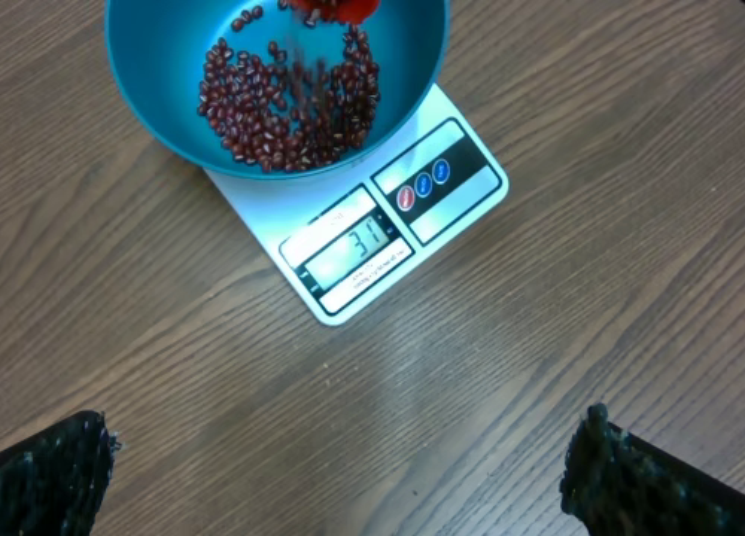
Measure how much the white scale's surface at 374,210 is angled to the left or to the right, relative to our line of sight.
To the right by 6°

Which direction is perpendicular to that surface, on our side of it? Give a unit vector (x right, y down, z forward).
(0.10, -0.04, -0.99)

